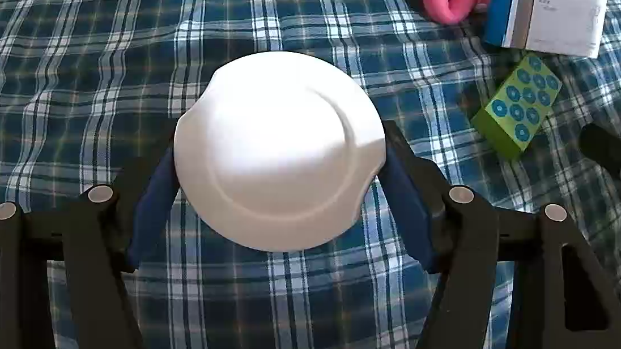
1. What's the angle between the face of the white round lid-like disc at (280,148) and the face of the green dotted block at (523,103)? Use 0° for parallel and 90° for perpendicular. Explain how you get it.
Normal (right, down, forward): [0.11, -0.14, -0.98]
Other normal: [0.11, -0.25, -0.96]
Result: 6°
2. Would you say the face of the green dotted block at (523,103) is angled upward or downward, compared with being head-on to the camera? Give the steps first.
Normal (right, down, forward): [0.11, -0.25, -0.96]
Result: Upward
